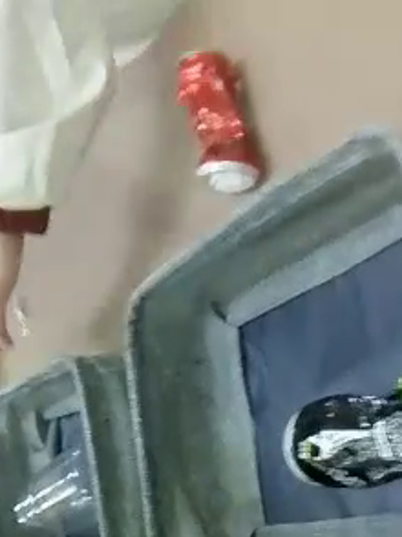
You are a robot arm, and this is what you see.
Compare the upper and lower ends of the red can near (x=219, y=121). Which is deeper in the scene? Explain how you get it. Ends: upper (x=197, y=51); lower (x=239, y=192)
Axis, lower to upper (right, down, forward): x=-0.19, y=-0.90, z=0.38
Result: Upper
